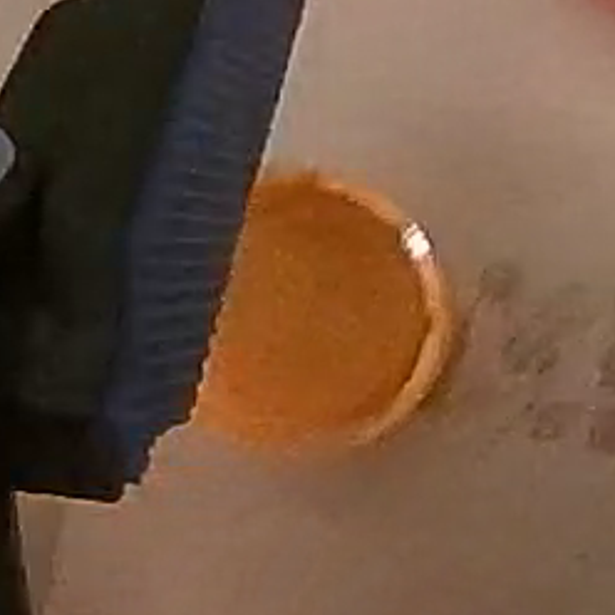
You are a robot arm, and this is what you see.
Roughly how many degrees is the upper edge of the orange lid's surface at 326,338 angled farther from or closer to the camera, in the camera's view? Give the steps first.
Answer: Normal (right, down, forward): [-0.36, 0.04, -0.93]
Result: 4° closer to the camera.
